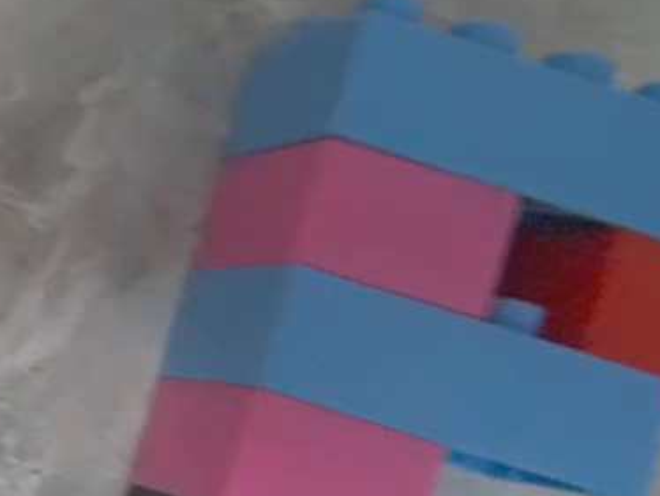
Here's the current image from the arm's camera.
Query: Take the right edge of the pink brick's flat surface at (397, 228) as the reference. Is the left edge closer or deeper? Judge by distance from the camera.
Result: closer
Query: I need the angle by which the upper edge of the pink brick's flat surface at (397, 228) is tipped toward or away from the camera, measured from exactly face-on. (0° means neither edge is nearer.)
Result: 3° away from the camera
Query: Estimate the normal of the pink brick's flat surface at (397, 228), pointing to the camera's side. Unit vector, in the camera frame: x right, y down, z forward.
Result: [0.52, -0.03, -0.85]
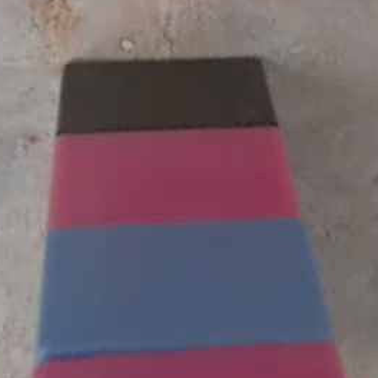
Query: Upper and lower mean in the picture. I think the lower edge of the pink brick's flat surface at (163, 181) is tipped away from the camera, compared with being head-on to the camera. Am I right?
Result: no
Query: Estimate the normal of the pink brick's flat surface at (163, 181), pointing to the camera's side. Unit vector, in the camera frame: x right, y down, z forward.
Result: [0.00, -0.79, -0.61]
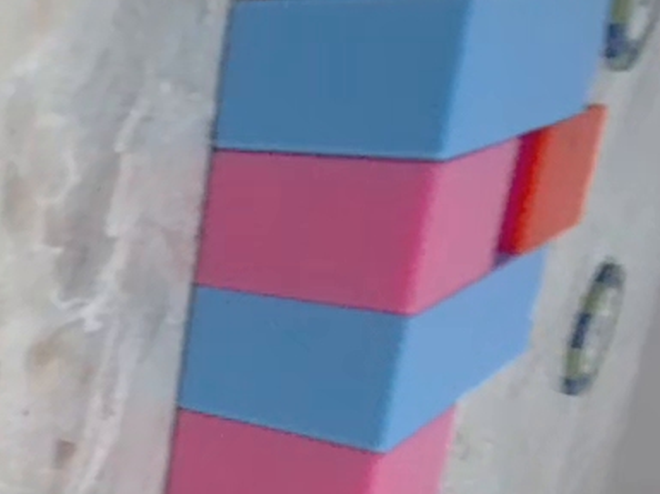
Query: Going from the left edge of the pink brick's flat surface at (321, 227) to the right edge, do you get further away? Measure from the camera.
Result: no
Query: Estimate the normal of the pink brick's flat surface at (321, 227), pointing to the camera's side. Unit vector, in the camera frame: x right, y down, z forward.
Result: [-0.14, 0.07, -0.99]
